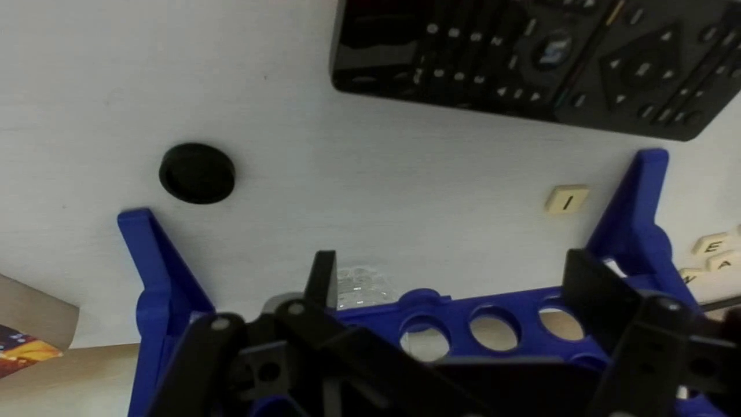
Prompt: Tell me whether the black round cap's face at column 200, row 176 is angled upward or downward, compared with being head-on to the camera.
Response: down

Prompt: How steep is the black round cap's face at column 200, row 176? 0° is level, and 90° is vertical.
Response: 2°

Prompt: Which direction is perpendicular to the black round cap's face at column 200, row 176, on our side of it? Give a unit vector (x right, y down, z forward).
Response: [0.11, 0.71, -0.70]

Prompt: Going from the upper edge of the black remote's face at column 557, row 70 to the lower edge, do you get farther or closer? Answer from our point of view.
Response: farther

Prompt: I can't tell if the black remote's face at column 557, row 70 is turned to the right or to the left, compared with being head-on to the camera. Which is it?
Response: right

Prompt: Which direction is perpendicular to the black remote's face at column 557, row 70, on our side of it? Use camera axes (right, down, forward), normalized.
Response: [0.09, 0.74, -0.67]

